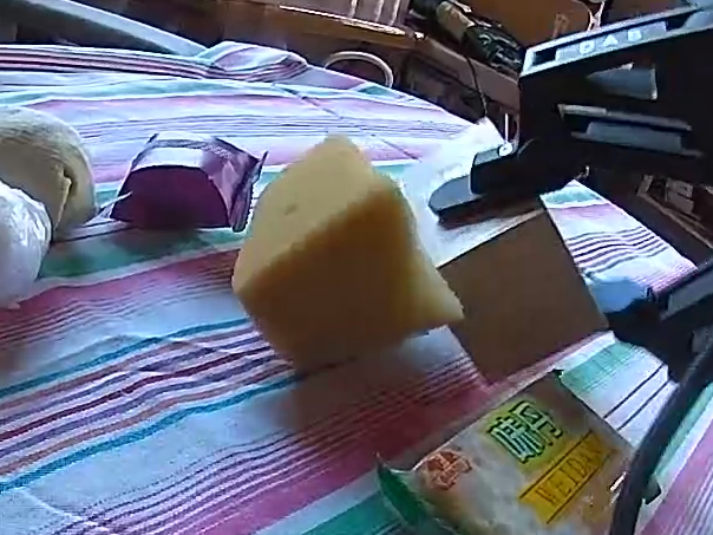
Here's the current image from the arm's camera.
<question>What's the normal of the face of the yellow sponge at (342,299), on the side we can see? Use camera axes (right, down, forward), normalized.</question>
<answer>[0.07, 0.47, -0.88]</answer>
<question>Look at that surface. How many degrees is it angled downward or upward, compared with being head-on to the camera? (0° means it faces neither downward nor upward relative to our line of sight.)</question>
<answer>30° down.</answer>
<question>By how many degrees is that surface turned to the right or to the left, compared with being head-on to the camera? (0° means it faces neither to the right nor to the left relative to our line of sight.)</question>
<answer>3° right.</answer>
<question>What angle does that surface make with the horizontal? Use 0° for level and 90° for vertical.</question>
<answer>87°.</answer>
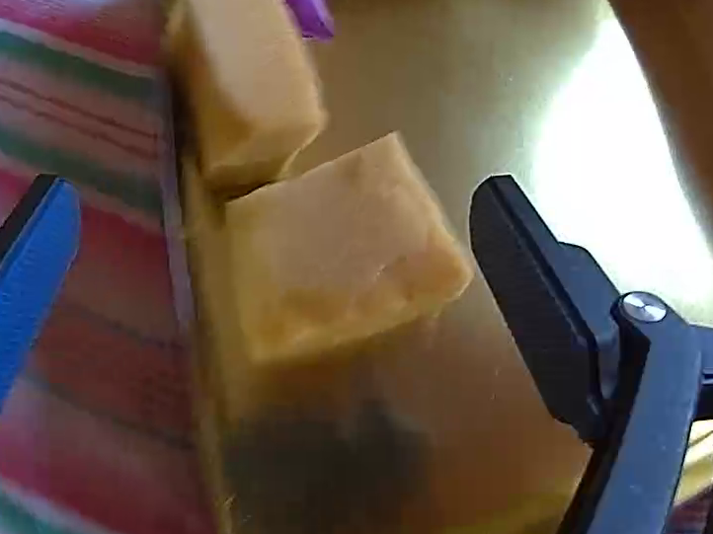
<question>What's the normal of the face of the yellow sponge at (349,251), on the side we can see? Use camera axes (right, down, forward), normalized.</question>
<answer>[0.05, -0.17, -0.98]</answer>
